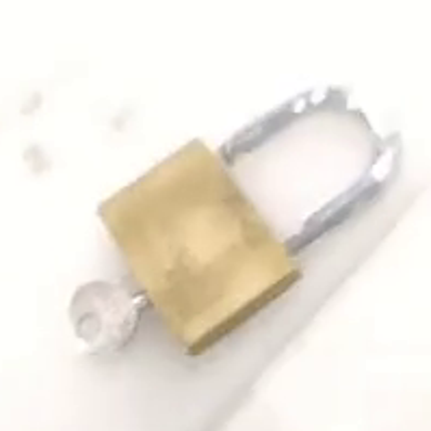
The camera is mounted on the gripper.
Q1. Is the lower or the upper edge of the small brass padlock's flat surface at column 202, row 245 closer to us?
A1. lower

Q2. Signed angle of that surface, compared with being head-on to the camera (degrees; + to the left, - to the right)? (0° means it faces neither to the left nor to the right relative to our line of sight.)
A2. 14

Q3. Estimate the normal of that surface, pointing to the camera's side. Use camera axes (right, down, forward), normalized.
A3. [-0.21, -0.36, -0.91]

